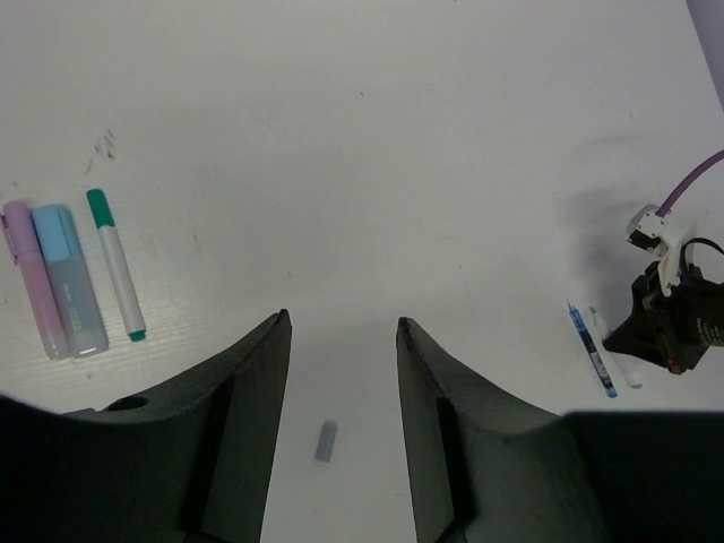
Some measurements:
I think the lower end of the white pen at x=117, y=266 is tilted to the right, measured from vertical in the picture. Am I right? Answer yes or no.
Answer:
yes
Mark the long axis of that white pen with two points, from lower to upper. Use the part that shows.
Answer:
x=139, y=341 and x=95, y=189
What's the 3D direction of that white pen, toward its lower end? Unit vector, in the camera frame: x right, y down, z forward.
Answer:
(0.31, 0.95, -0.05)
